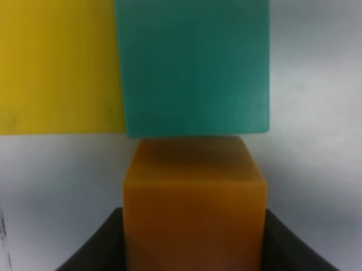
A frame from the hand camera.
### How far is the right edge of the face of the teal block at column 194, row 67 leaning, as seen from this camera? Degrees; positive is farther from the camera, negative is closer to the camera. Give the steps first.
Normal (right, down, forward): (-0.11, 0.19, -0.98)
Result: -4

